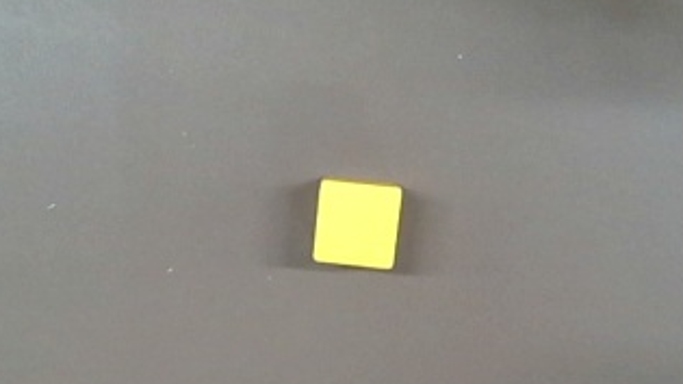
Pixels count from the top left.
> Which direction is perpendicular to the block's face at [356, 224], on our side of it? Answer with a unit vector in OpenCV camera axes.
[0.06, 0.04, -1.00]
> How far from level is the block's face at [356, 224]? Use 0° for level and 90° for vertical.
3 deg
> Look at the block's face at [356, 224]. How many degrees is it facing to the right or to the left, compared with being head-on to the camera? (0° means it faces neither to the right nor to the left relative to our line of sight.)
Right by 4 deg
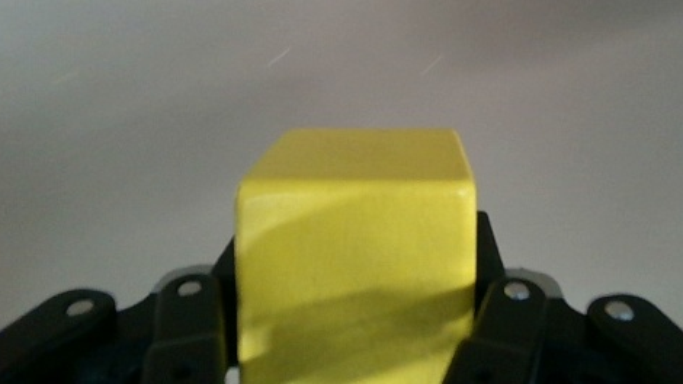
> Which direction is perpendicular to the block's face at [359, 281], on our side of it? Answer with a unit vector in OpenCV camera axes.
[-0.08, 0.28, -0.96]
